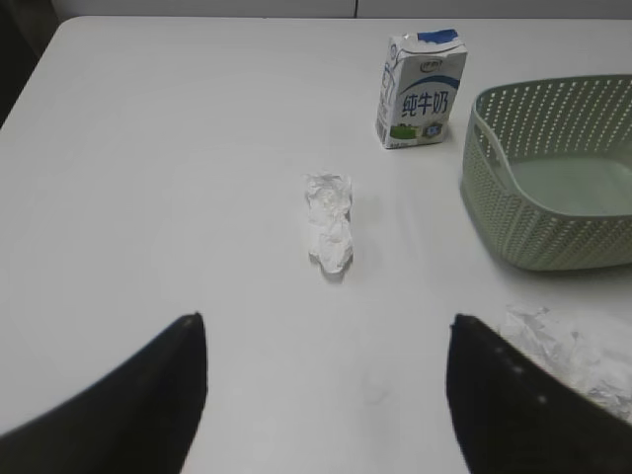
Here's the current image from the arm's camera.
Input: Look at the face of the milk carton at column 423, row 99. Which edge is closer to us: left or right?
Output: the left edge
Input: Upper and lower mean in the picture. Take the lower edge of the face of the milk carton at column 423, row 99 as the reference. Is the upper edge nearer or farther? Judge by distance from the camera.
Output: nearer
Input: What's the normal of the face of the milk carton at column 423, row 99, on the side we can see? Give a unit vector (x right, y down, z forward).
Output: [0.20, 0.69, -0.69]
